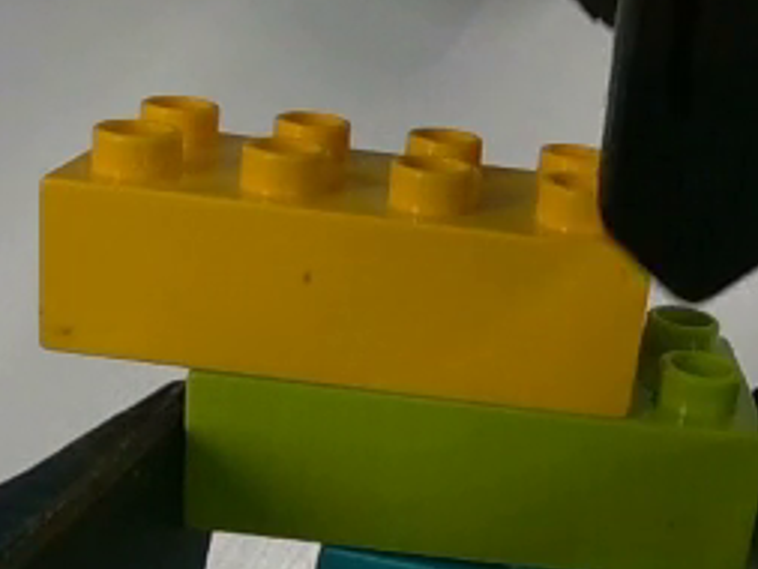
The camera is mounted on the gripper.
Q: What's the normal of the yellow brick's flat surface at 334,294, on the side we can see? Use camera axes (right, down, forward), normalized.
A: [-0.14, 0.30, -0.94]
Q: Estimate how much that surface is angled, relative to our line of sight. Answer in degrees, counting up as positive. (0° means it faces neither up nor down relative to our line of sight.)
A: -18
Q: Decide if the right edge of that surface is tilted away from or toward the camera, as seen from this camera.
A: Toward the camera
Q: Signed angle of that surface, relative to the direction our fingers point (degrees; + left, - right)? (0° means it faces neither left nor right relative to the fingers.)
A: 2
